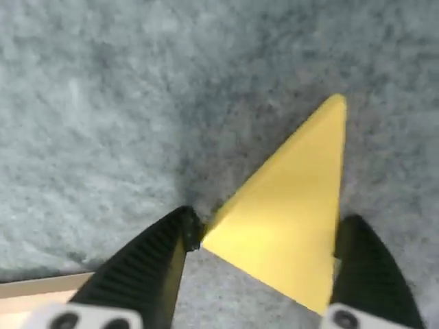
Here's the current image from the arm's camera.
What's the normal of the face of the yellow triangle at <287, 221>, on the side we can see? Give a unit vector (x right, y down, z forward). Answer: (-0.06, 0.49, -0.87)
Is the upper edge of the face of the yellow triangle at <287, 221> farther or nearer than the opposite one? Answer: nearer
